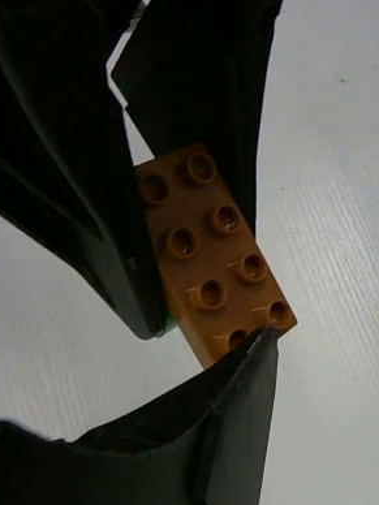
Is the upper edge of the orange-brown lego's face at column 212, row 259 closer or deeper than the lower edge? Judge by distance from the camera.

deeper

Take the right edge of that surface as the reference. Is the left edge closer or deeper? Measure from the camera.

closer

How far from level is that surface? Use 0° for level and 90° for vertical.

31 degrees

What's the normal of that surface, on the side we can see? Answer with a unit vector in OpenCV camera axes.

(0.32, -0.15, -0.93)

